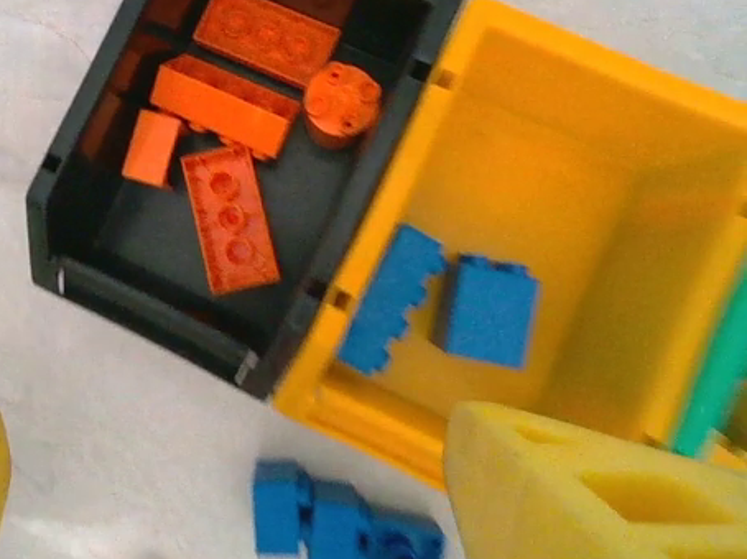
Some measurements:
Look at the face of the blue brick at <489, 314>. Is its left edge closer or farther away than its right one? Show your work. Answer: Normal (right, down, forward): [0.12, 0.04, -0.99]
Result: Closer.
